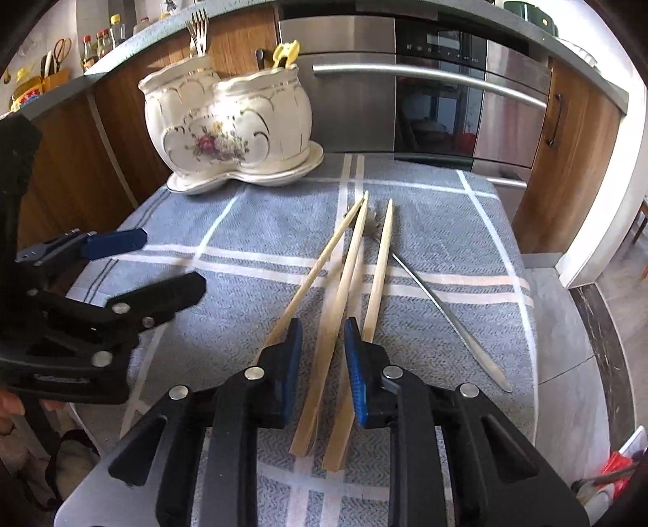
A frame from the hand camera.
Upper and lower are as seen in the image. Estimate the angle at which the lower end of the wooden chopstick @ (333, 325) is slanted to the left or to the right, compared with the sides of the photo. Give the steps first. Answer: Ends: lower (294, 455); upper (367, 192)
Result: 16° to the left.
